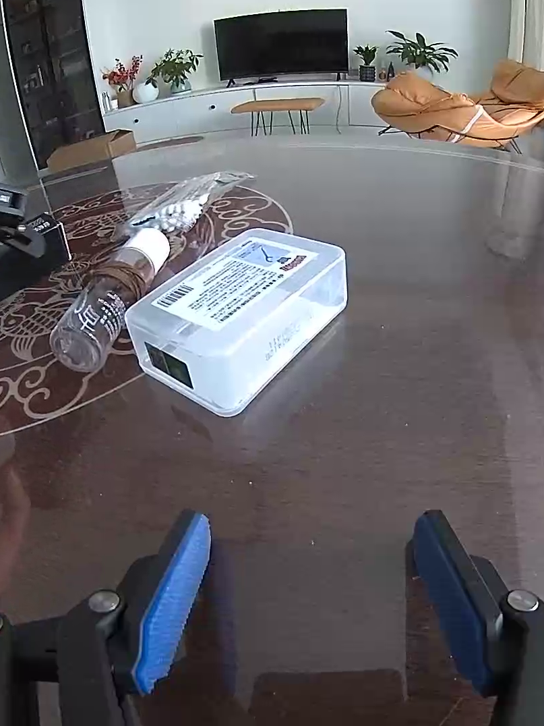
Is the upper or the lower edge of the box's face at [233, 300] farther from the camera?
the upper edge
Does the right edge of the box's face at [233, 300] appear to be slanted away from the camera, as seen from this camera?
no
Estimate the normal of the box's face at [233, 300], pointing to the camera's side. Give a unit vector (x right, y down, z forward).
[-0.09, -0.72, -0.69]
